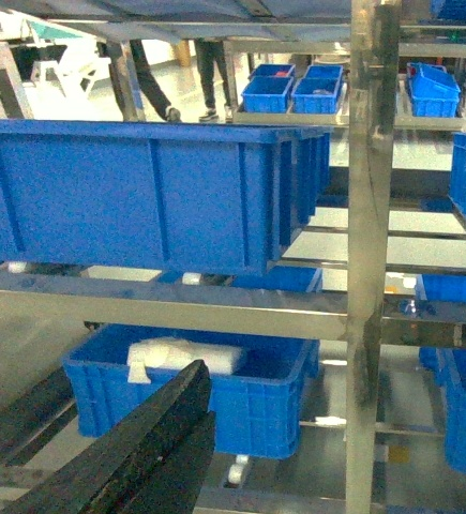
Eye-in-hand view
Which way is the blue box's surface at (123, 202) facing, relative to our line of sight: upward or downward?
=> Down
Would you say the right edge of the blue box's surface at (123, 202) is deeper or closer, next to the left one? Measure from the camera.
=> Closer
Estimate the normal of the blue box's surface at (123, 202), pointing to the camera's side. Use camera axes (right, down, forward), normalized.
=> (-0.32, 0.37, -0.87)
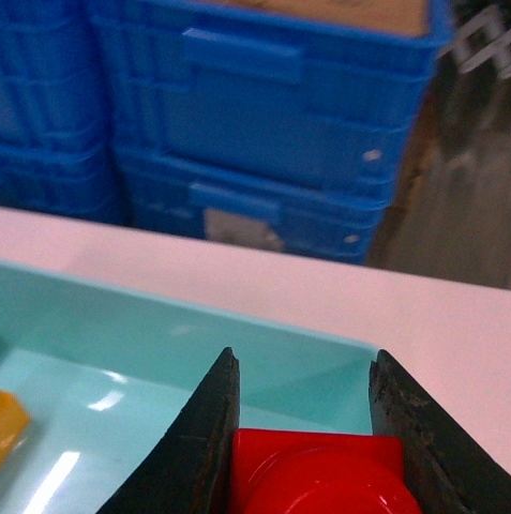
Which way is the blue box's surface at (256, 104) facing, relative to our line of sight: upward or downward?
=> Down
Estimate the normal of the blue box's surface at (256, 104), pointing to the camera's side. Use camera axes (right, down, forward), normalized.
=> (-0.29, 0.72, -0.63)
